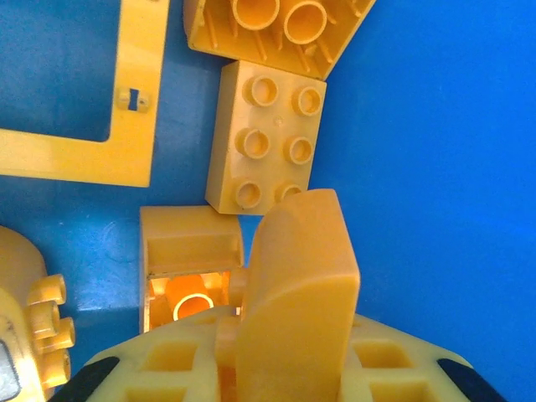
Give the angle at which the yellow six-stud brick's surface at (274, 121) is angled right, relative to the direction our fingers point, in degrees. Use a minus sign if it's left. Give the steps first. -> Normal (right, down, forward): x=0.38, y=0.27, z=-0.89
Fingers: x=0.02, y=-0.43, z=0.90
Result: 24
